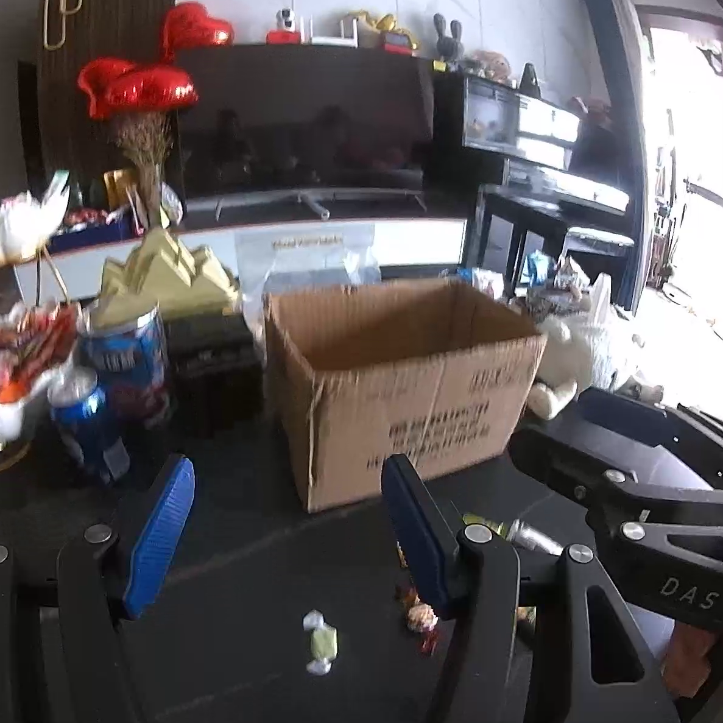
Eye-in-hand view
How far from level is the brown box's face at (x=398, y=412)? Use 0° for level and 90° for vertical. 89 deg
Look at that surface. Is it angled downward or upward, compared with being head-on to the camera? downward
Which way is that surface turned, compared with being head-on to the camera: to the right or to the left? to the right
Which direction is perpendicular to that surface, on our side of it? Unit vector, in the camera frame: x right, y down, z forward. x=0.38, y=0.53, z=-0.76
